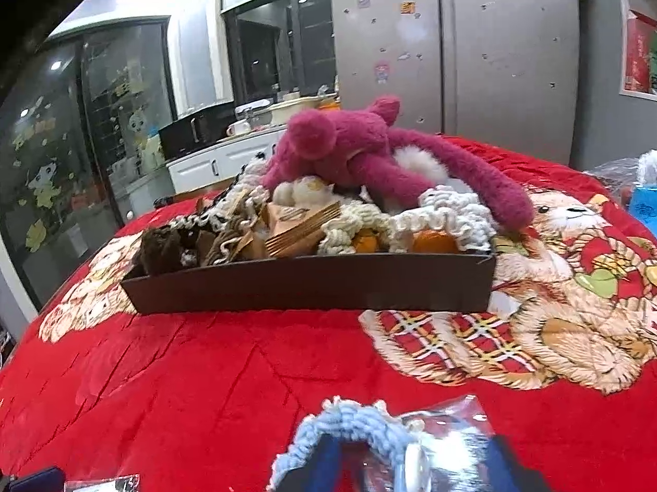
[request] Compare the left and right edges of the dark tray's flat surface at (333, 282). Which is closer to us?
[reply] Right
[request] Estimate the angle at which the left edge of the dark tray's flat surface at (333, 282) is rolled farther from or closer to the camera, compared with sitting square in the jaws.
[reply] 5° farther
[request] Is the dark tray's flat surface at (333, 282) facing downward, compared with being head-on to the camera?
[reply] Yes
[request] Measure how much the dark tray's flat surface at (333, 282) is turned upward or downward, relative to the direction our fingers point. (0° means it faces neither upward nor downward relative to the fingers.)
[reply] 34° down
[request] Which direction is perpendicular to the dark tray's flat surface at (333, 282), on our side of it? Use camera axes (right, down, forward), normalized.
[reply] [-0.29, 0.49, -0.82]
